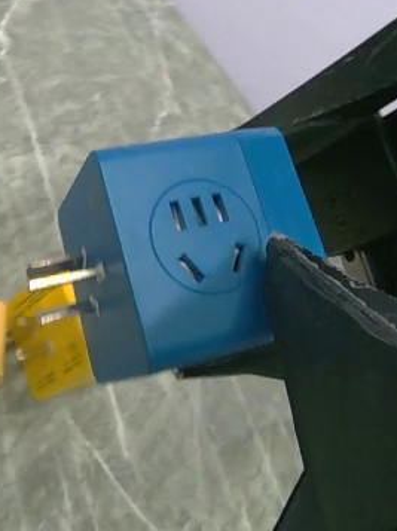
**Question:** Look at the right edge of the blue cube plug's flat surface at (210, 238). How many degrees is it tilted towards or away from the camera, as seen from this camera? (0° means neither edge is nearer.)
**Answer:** 24° away

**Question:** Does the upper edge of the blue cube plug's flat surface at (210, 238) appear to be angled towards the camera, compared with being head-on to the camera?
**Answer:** no

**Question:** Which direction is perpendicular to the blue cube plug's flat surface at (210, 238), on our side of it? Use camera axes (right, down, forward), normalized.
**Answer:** x=0.38, y=-0.22, z=-0.90

